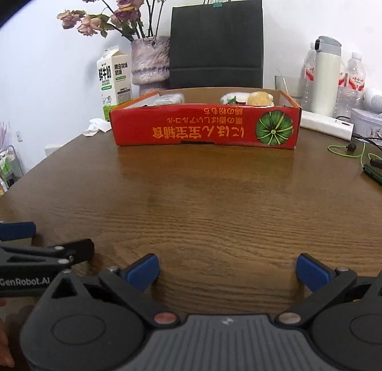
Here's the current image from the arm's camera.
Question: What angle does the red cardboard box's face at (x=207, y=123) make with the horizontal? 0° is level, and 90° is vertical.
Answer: 87 degrees.

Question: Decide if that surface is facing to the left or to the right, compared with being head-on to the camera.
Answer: To the left.

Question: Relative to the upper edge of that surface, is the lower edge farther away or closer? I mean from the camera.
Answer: Farther away.

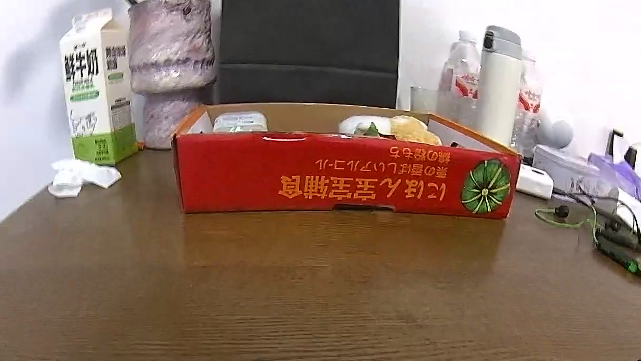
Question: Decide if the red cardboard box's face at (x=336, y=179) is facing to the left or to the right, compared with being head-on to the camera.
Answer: To the right.

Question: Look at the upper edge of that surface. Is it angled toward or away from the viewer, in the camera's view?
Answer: Toward the viewer.

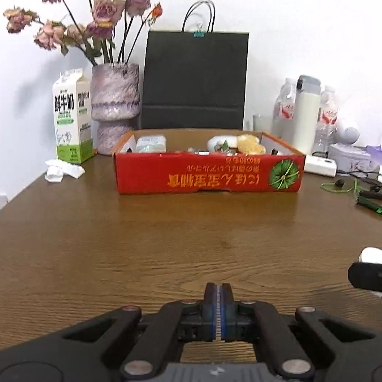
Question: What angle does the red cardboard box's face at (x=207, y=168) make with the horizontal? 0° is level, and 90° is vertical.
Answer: 87 degrees.

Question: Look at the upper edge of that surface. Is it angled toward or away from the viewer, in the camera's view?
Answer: Toward the viewer.

